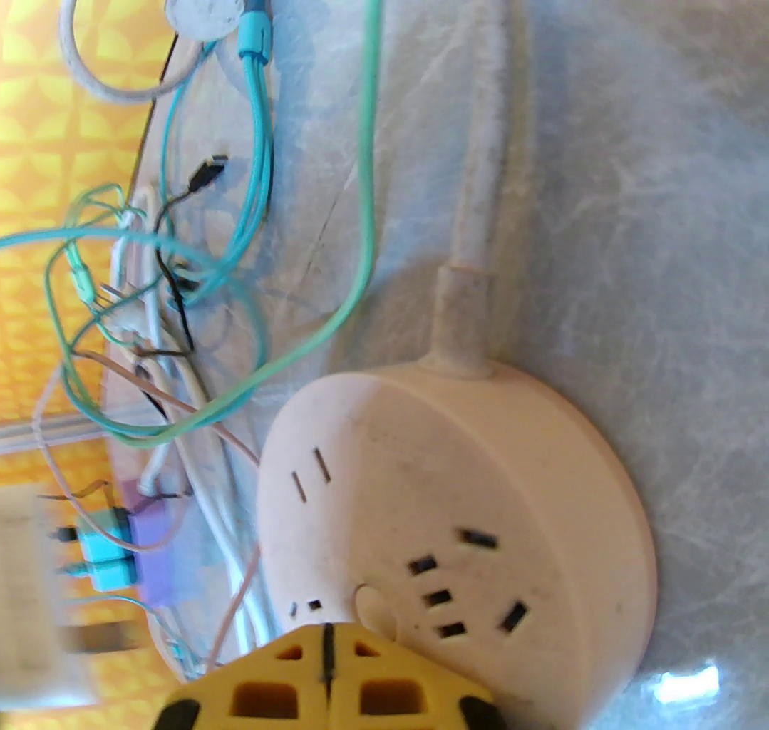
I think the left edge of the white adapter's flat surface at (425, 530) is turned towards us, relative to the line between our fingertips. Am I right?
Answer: no
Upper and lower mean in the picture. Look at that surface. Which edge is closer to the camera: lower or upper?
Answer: the upper edge
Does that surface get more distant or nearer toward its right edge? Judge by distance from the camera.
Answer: nearer
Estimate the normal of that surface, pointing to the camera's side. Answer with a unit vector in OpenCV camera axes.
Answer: [-0.74, 0.08, -0.67]
